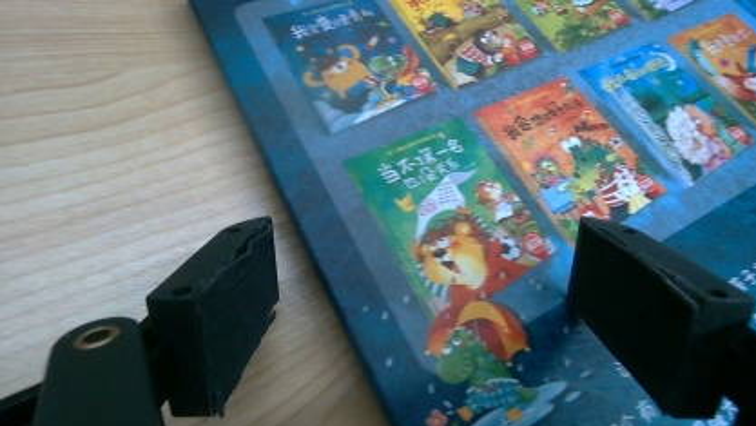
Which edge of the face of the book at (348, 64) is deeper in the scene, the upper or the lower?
Upper.

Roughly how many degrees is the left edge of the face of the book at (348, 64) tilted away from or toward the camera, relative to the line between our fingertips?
Toward by 7 degrees.

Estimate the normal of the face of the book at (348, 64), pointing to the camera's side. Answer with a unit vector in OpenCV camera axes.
[0.10, -0.42, -0.90]

